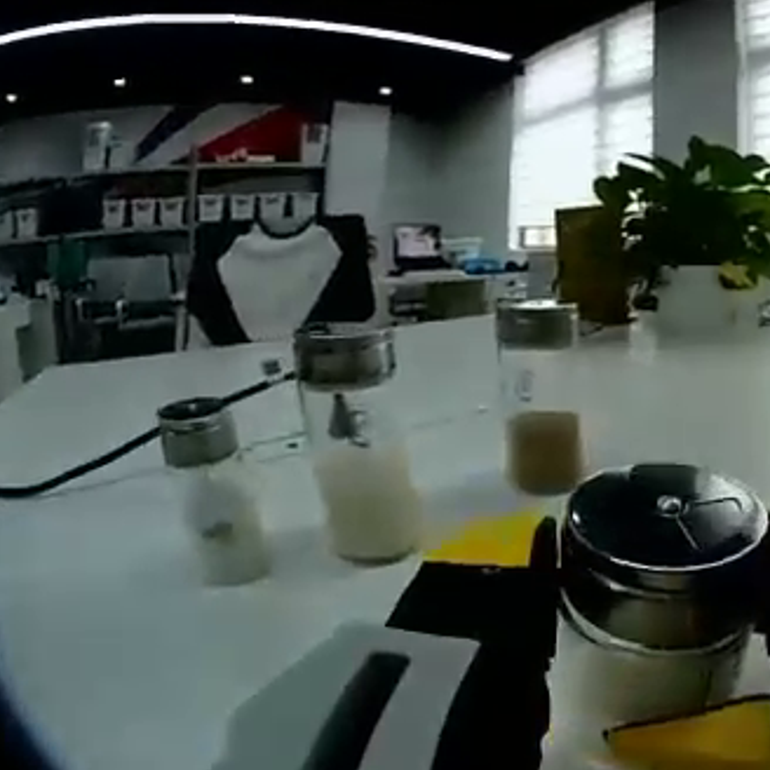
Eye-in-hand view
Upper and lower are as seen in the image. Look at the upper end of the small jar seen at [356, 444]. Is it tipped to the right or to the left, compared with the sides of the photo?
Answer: Left
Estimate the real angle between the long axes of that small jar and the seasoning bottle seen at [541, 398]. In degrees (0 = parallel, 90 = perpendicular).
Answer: 3°
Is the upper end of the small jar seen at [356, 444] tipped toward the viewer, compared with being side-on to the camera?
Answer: Yes
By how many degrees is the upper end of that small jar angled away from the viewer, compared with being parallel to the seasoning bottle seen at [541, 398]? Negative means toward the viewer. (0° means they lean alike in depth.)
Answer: -1
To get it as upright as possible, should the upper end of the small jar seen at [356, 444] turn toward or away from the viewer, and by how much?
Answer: 0°
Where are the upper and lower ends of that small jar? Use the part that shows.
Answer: [340, 325] and [384, 561]
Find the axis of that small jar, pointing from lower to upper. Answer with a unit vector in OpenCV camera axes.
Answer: x=-0.10, y=-0.96, z=-0.26
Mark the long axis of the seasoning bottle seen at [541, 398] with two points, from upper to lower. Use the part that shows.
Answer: [533, 302] and [552, 493]
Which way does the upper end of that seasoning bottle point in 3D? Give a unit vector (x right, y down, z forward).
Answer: x=-0.14, y=-0.96, z=-0.25
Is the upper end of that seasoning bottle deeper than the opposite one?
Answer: No
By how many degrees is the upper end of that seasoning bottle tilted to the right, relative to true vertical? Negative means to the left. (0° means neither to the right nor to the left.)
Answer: -2
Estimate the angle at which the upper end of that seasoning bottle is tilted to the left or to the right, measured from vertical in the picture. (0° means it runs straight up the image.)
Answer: Left by 6°
